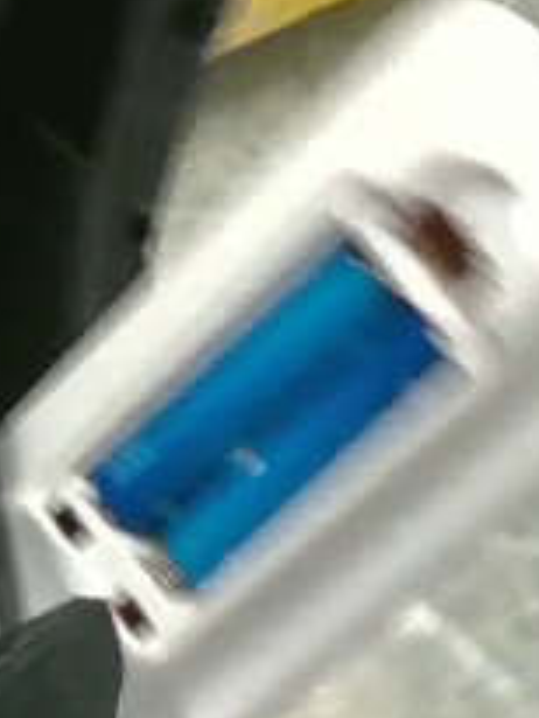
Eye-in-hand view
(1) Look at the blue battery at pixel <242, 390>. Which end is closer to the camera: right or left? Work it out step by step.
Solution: Ends: right <373, 270>; left <109, 512>
Axis, left to right (right, down, forward): [0.69, -0.64, -0.34]
Result: The right end
